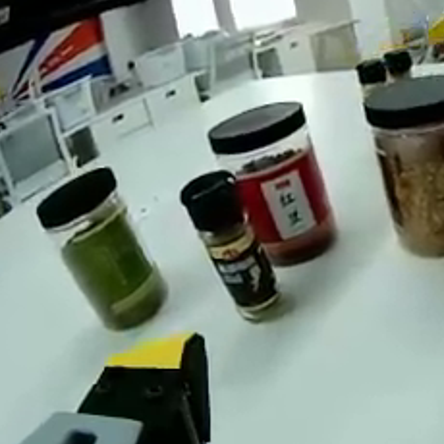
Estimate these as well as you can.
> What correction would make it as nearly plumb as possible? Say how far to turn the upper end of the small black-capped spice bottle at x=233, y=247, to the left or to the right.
0 degrees
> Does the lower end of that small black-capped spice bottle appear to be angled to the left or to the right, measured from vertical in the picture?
Right
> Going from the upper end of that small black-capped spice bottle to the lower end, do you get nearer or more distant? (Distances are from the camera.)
More distant
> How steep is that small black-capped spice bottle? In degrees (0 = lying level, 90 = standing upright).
89 degrees
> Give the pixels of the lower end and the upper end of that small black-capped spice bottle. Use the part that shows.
x=270, y=317 and x=202, y=175
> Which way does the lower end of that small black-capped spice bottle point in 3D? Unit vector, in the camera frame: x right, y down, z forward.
(0.38, 0.84, 0.39)
